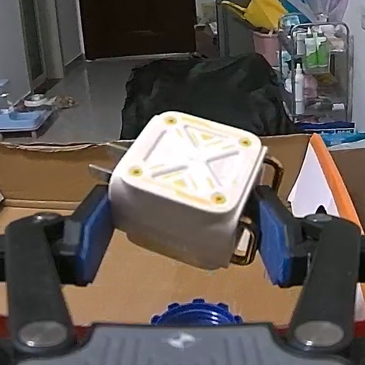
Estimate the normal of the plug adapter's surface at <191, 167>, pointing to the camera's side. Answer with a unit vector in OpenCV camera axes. (0.02, -0.67, -0.74)
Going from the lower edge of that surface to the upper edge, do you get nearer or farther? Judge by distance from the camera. Farther.
